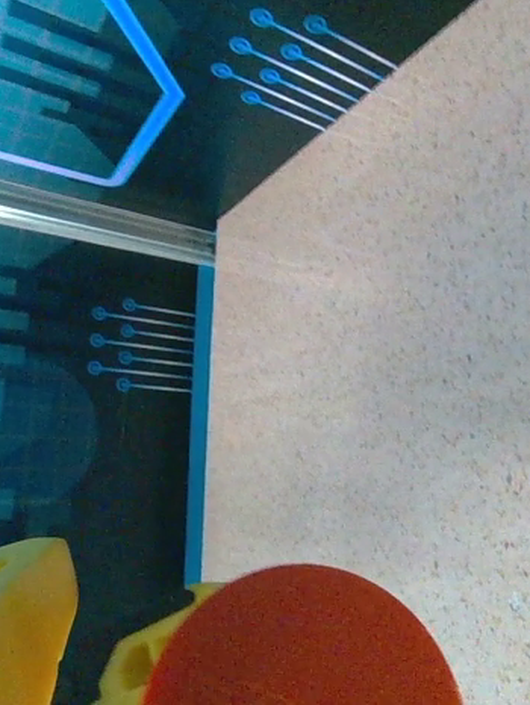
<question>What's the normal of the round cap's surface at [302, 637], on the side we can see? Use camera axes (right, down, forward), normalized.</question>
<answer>[-0.05, -0.65, -0.75]</answer>
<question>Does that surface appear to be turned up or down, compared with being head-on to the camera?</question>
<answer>Up.</answer>
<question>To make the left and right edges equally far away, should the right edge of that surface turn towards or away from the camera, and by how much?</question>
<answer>0 degrees.</answer>
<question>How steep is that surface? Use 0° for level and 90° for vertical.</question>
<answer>61 degrees.</answer>
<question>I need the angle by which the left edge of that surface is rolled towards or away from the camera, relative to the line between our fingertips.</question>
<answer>0 degrees.</answer>
